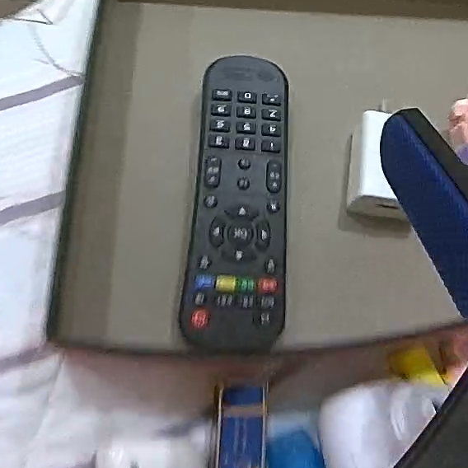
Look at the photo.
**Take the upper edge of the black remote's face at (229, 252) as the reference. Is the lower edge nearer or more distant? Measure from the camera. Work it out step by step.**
Normal (right, down, forward): x=0.16, y=-0.25, z=-0.96
Result: Nearer

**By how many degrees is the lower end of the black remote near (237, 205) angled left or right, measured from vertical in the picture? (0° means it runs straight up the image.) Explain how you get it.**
Ends: lower (225, 352); upper (245, 56)
Result: Left by 4°

